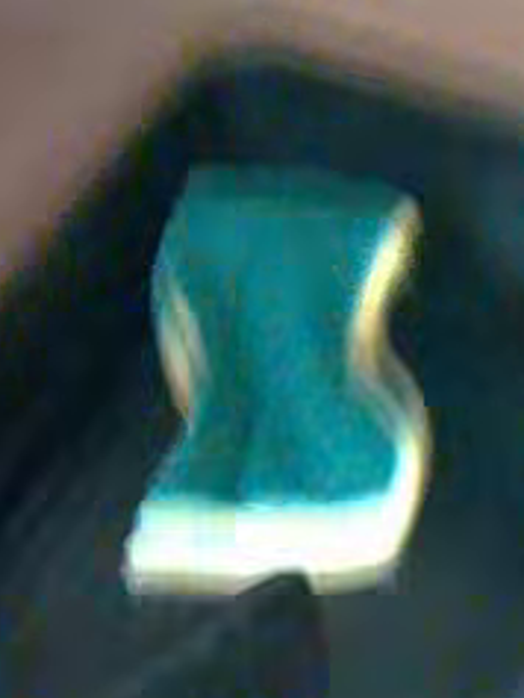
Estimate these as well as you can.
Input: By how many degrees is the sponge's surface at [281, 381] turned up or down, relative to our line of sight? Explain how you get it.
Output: Normal (right, down, forward): x=-0.19, y=-0.53, z=-0.82
Result: 31° up
